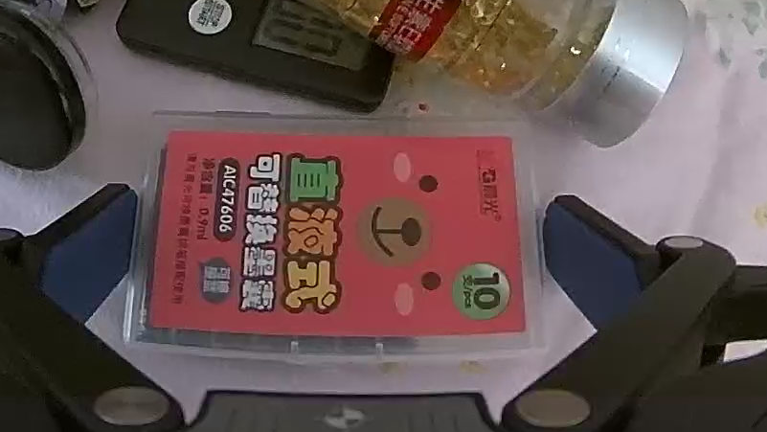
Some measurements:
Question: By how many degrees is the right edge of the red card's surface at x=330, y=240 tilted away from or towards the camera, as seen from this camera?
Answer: 0 degrees

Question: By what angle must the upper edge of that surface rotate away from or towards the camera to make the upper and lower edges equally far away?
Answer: turn it 14 degrees towards the camera

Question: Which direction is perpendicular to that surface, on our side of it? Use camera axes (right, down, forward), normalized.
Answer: x=0.07, y=-0.28, z=-0.96

